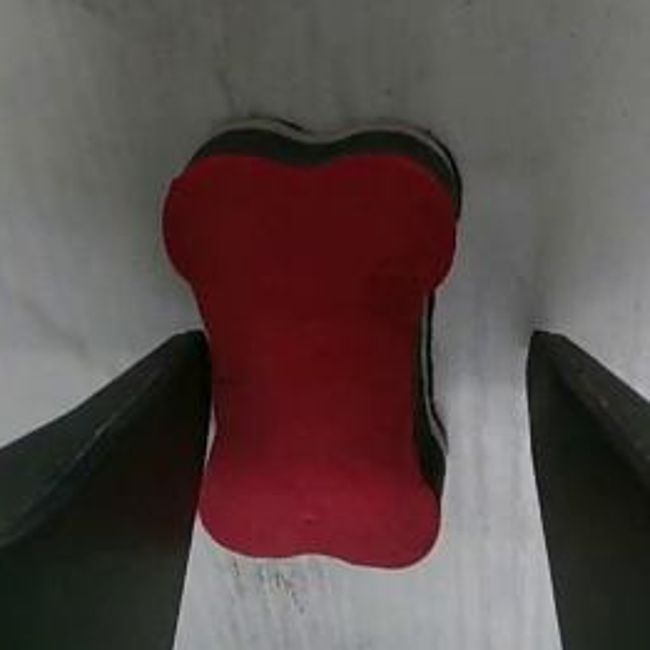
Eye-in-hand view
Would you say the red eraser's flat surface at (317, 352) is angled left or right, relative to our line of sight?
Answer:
left
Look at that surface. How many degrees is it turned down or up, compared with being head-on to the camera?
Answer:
down by 33°
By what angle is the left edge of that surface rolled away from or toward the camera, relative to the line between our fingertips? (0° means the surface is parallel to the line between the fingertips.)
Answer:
away by 6°
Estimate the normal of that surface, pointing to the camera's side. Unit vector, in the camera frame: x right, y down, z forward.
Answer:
(-0.15, 0.51, -0.85)
